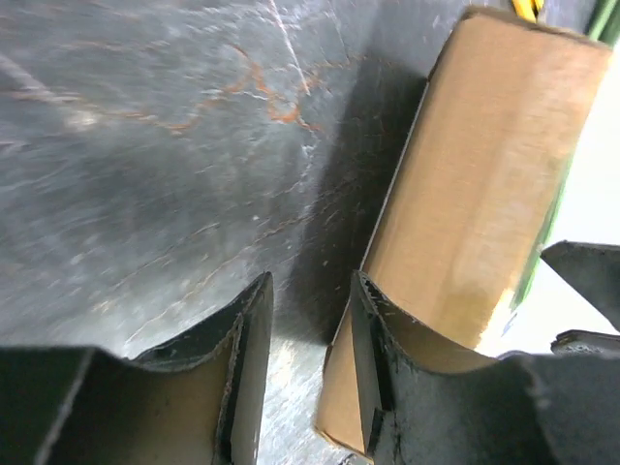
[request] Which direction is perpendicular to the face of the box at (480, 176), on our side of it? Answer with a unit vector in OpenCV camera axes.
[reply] x=-0.23, y=0.11, z=-0.97
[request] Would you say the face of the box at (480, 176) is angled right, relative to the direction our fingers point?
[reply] no
